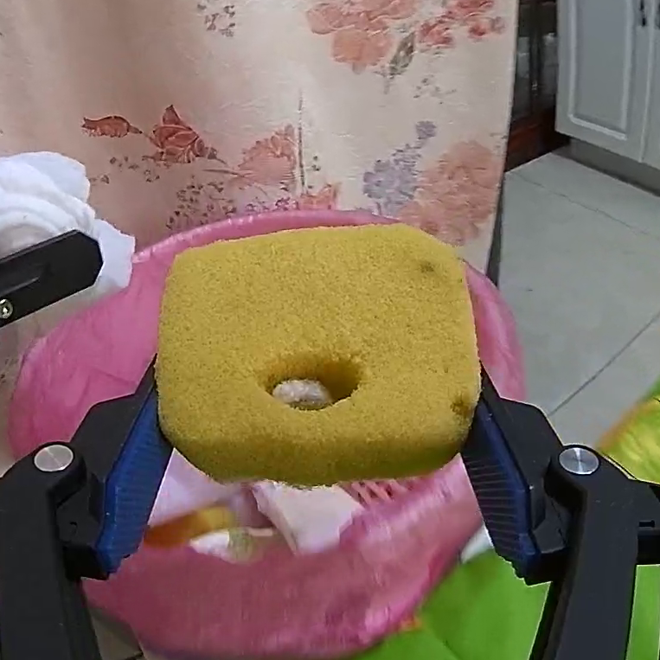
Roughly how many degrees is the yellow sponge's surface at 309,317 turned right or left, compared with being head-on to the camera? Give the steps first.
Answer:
Normal (right, down, forward): x=-0.08, y=-0.51, z=-0.85
Result: 7° left
